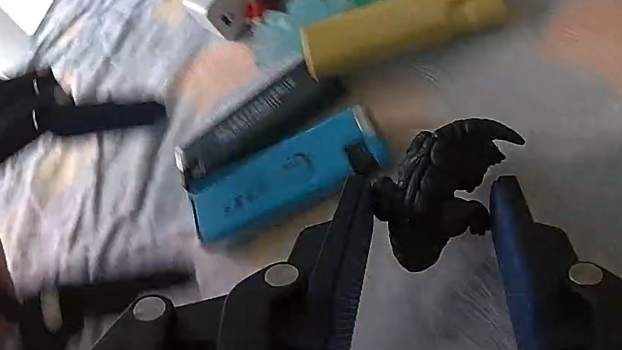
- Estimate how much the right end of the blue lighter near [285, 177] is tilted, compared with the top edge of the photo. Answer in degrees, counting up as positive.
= 28
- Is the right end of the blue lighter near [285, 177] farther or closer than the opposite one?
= Closer.
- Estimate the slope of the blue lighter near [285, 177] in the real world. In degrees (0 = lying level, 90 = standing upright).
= 3 deg.
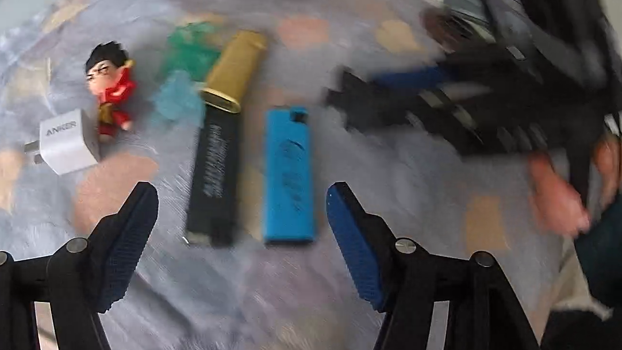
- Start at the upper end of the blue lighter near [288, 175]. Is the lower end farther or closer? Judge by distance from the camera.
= Closer.
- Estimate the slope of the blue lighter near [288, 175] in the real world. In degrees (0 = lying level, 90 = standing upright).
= 0 deg.
